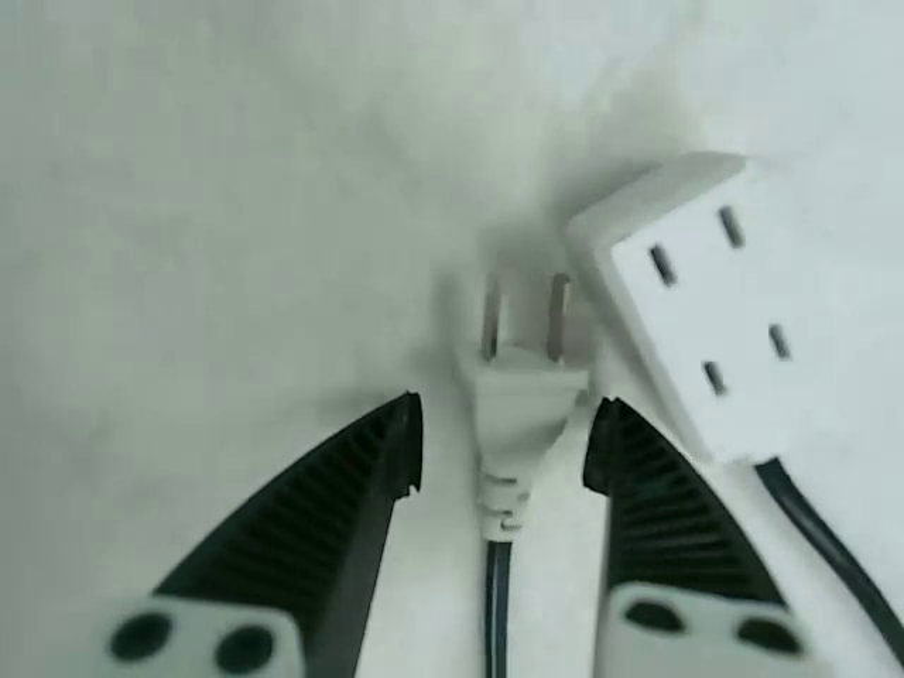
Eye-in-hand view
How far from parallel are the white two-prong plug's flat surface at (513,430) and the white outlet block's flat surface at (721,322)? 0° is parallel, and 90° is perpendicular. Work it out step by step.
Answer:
Normal (right, down, forward): x=0.03, y=0.31, z=-0.95
Other normal: x=0.09, y=0.25, z=-0.96
Result: 5°
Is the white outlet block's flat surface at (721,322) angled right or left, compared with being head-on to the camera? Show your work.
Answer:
Normal (right, down, forward): x=0.09, y=0.25, z=-0.96
Result: Right
